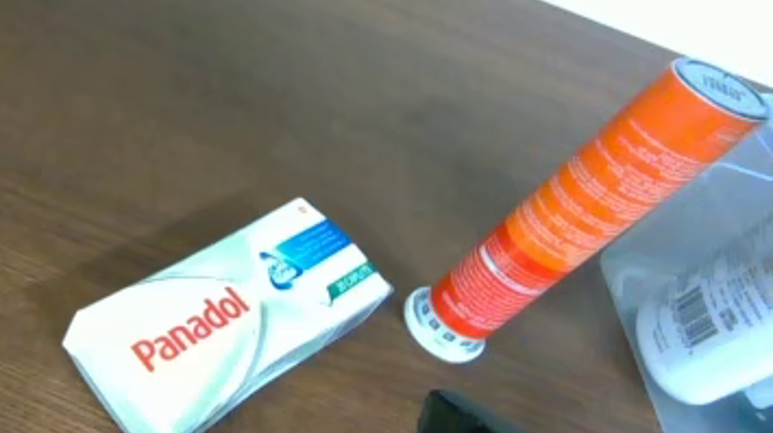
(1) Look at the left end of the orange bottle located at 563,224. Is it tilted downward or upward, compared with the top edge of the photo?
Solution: Downward
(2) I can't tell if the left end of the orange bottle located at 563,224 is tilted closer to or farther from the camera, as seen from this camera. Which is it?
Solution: Farther from the camera
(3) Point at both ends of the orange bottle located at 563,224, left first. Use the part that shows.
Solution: 420,344 and 739,79
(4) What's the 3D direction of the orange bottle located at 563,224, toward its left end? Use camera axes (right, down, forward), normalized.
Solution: (-0.51, 0.62, 0.60)
